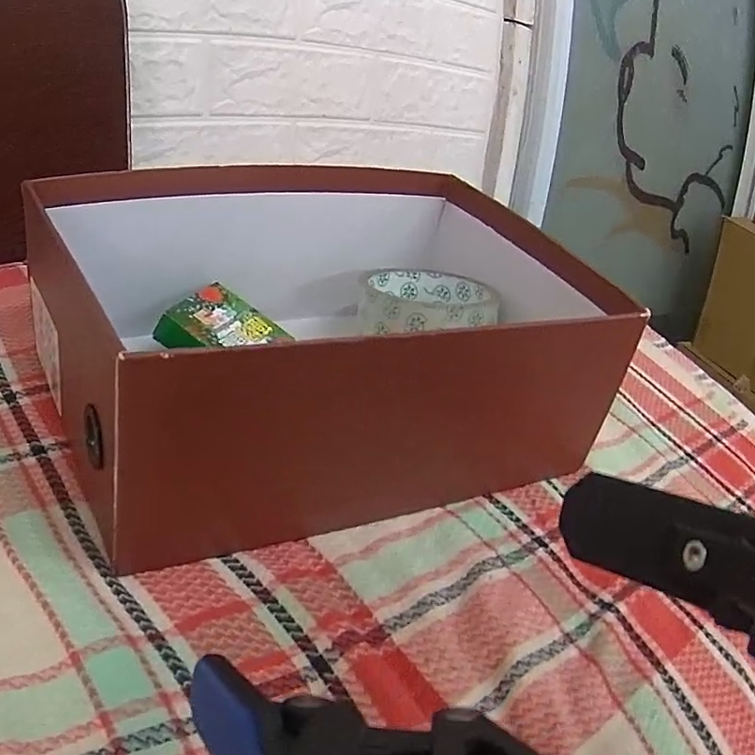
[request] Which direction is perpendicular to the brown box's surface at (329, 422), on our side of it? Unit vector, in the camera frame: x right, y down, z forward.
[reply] x=0.51, y=0.59, z=-0.63
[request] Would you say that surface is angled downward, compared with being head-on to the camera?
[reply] Yes
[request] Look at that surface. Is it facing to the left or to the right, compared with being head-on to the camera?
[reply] To the right
